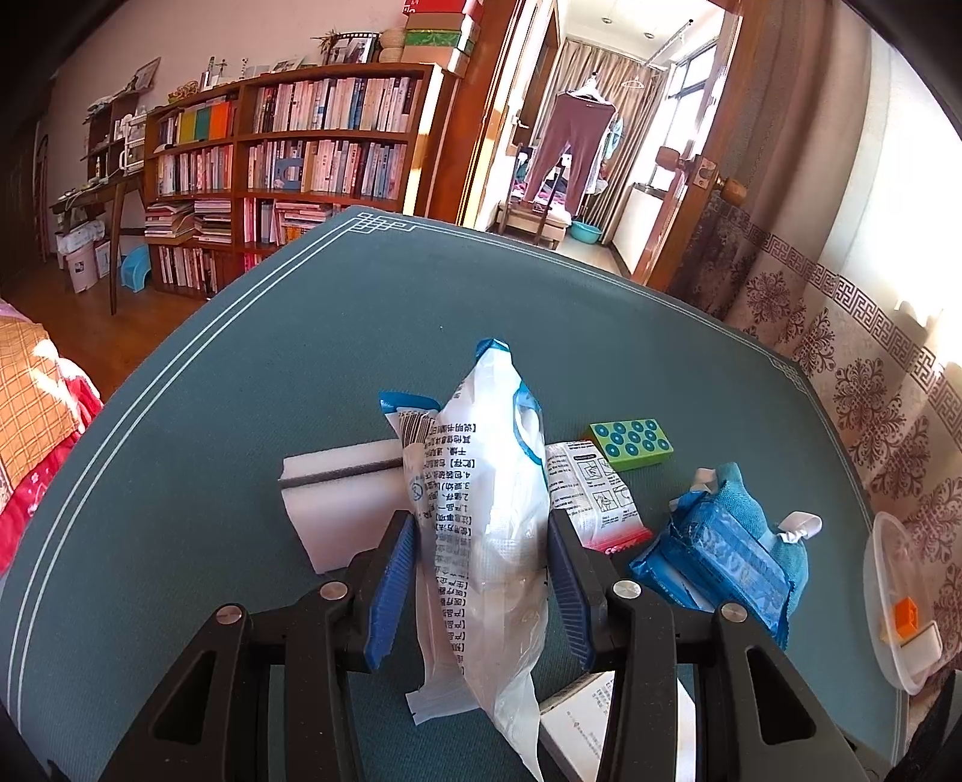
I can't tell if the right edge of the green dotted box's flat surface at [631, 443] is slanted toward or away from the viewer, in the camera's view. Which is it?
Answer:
Away.
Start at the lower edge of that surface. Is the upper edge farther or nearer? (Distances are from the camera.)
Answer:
Farther.
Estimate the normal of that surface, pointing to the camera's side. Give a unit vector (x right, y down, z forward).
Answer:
x=0.22, y=-0.69, z=-0.69
